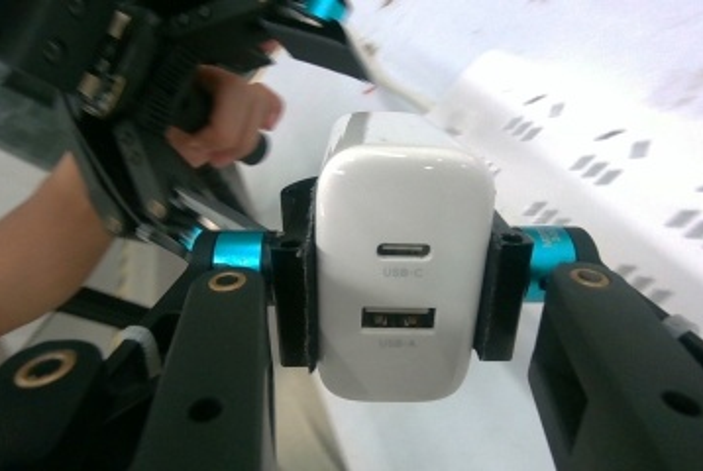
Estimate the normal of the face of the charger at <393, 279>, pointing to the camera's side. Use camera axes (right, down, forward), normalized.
x=-0.02, y=0.37, z=-0.93
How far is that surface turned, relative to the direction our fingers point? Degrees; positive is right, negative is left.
-2
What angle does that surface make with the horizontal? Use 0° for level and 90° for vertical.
63°.
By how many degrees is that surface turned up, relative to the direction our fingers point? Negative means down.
-3
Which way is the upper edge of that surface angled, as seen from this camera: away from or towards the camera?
Towards.
